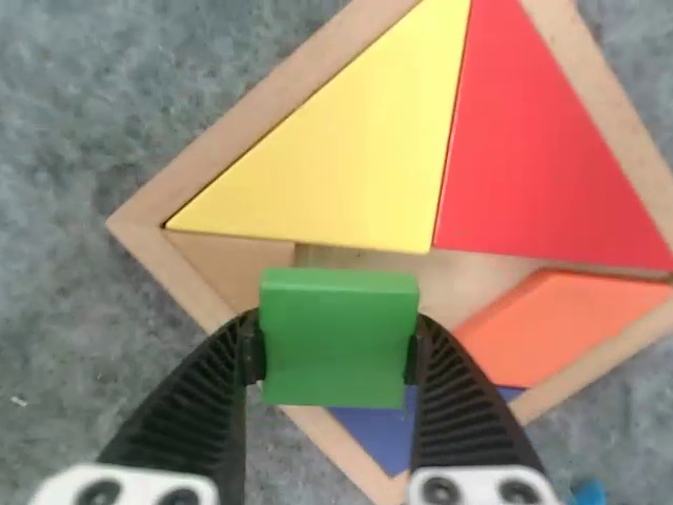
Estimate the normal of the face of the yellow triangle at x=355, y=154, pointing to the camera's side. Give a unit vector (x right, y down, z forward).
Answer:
x=-0.01, y=0.27, z=-0.96
